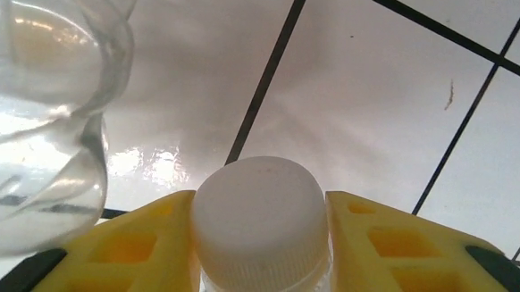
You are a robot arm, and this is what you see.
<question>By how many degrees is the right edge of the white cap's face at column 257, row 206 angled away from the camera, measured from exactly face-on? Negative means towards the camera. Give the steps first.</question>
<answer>Normal (right, down, forward): (-0.02, -0.70, -0.71)
Result: -2</answer>
